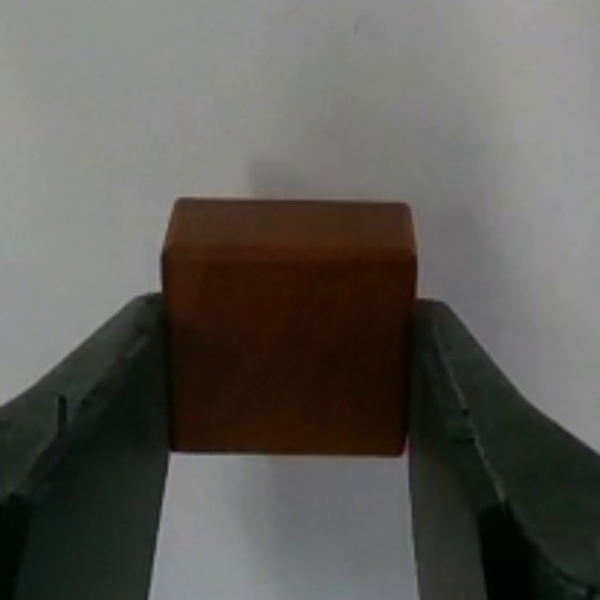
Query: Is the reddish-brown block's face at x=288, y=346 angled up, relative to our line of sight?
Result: no
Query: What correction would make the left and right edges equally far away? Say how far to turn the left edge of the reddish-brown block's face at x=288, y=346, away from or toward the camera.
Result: turn it 2° toward the camera
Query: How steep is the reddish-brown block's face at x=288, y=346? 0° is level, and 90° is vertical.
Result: 3°
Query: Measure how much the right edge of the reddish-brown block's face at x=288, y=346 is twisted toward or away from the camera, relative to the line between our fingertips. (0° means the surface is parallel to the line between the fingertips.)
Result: 1° away
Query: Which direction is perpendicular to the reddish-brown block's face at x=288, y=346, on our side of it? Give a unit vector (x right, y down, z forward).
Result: (-0.02, 0.46, -0.89)
